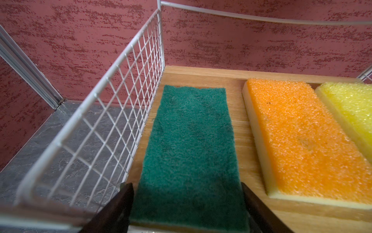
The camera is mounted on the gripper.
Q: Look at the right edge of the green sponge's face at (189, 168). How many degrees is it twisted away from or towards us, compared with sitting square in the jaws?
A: 0 degrees
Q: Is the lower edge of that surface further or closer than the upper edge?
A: Closer
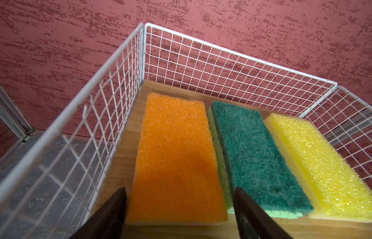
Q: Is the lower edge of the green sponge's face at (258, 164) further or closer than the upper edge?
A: Closer
